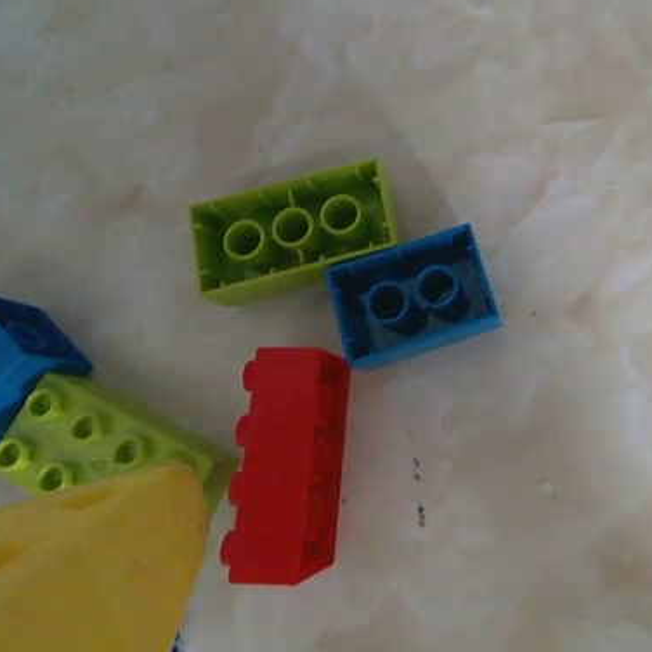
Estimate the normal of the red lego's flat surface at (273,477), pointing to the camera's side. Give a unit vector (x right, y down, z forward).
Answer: [-0.30, -0.16, -0.94]
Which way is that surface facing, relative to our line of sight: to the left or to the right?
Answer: left
